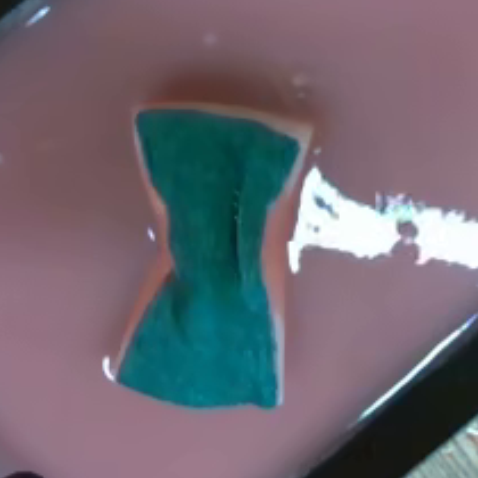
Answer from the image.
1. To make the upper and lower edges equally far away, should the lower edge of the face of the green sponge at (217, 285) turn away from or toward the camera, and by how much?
Turn it toward the camera by 17 degrees
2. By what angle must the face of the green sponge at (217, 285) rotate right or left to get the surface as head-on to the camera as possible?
Turn it right by 3 degrees
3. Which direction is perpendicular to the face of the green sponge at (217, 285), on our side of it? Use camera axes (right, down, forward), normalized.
(-0.03, 0.23, -0.97)
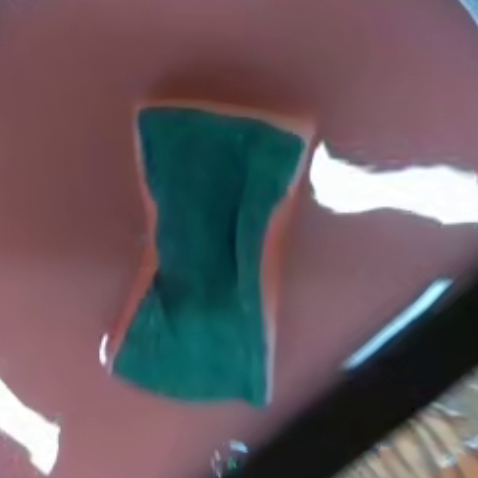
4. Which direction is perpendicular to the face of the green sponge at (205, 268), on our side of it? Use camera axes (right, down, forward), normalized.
(-0.04, 0.33, -0.94)
